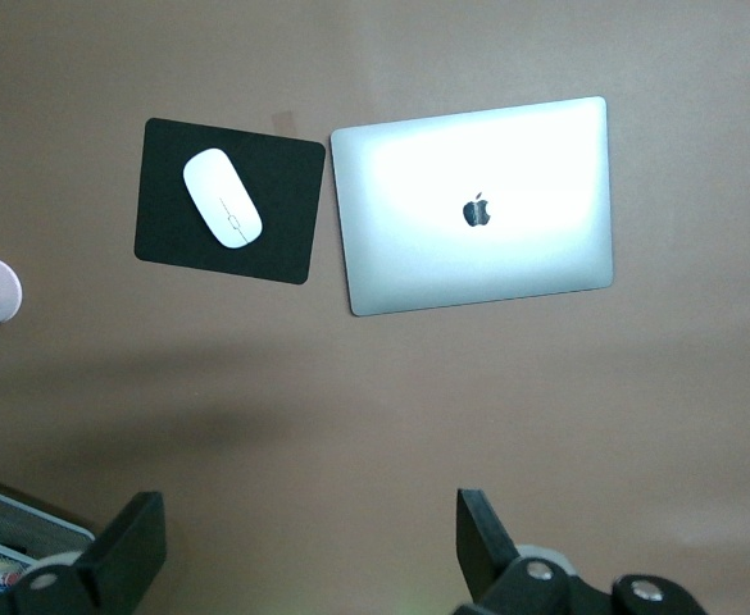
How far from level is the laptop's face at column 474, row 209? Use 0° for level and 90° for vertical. 0 degrees.
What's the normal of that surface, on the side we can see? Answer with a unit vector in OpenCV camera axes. (0.04, 0.15, -0.99)
